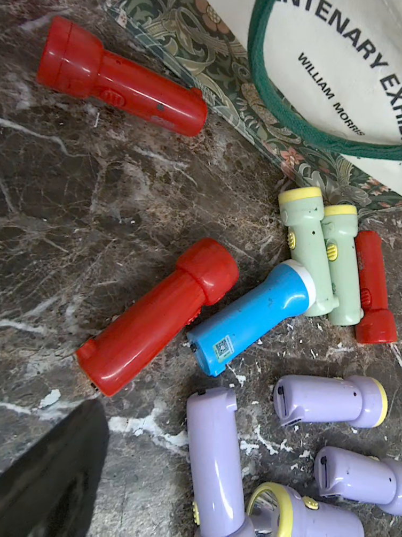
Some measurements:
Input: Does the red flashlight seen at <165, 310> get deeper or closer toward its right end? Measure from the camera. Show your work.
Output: Ends: right <228, 251>; left <91, 381>
Axis, left to right (right, down, forward): x=0.71, y=-0.63, z=0.32
Result: deeper
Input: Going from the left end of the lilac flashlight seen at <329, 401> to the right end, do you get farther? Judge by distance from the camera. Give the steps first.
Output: Ends: right <387, 403>; left <273, 398>
Axis, left to right (right, down, forward): x=0.91, y=0.22, z=0.35
Result: yep
